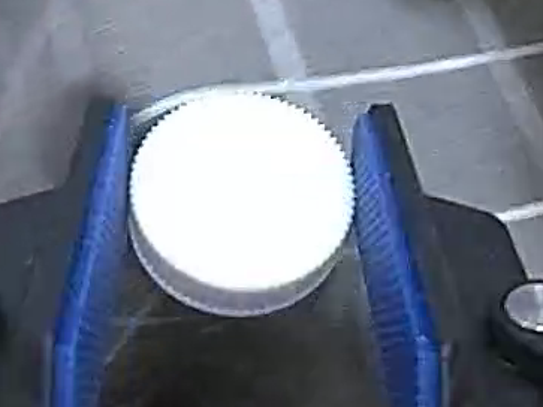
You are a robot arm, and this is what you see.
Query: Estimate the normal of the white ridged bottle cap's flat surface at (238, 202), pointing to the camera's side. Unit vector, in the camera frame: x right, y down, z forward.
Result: (0.03, -0.17, -0.99)
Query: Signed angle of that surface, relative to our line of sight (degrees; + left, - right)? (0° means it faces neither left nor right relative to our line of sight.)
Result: 0
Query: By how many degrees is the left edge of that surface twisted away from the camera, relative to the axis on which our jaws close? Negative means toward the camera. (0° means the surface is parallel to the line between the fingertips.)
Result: 1
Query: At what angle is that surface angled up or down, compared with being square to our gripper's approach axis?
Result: up by 44 degrees
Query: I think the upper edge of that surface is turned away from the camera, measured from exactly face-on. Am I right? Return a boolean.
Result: true
